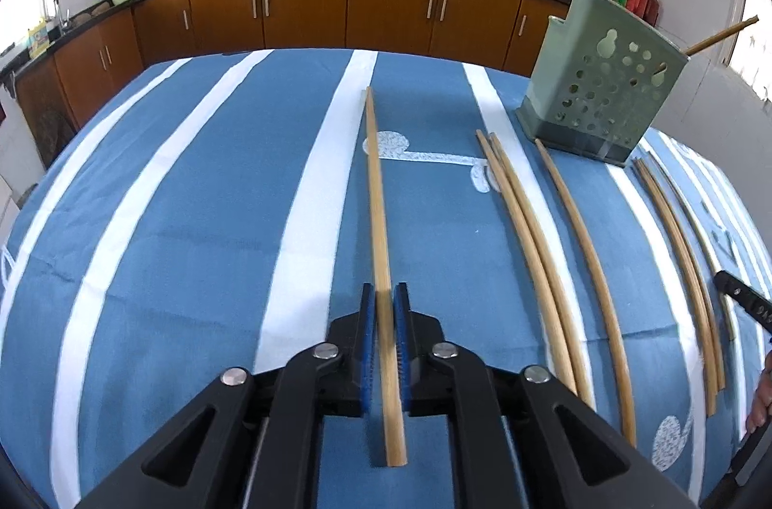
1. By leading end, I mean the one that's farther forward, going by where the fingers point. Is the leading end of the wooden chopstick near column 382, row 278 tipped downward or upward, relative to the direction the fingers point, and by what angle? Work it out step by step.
Ends: upper column 369, row 86; lower column 397, row 466
Axis, lower to upper (right, down, forward): x=-0.07, y=-0.85, z=0.53
Fingers: x=-0.01, y=-0.38, z=0.93
Result: 36° up.
